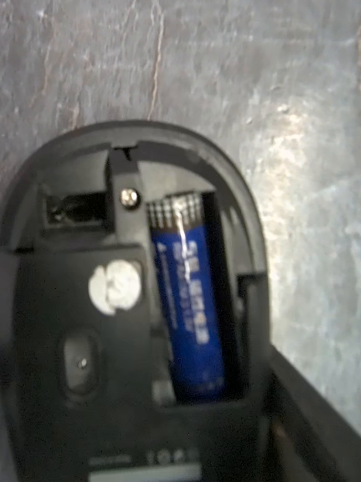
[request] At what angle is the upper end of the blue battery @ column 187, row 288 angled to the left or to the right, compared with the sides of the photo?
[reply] to the left by 6°
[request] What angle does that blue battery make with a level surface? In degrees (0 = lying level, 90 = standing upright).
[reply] 0°
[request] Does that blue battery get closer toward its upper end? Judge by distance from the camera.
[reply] yes
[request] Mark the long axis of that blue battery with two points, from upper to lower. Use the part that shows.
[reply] column 176, row 194 and column 199, row 400
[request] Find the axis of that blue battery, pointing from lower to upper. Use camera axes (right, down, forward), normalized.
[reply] [-0.10, -0.99, -0.14]
